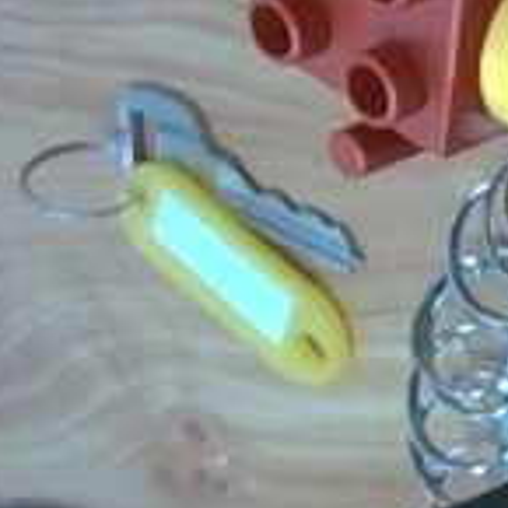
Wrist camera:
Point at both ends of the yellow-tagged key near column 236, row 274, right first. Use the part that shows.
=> column 346, row 369 and column 120, row 174
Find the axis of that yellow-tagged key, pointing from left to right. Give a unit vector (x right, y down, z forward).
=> [0.66, 0.66, -0.36]
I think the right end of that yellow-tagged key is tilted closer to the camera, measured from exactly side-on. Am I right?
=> yes
